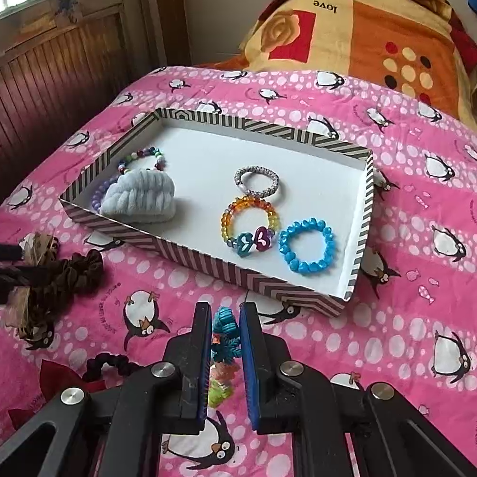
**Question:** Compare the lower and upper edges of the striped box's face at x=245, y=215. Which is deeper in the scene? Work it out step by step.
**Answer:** Normal (right, down, forward): [-0.01, -0.61, -0.79]
Result: upper

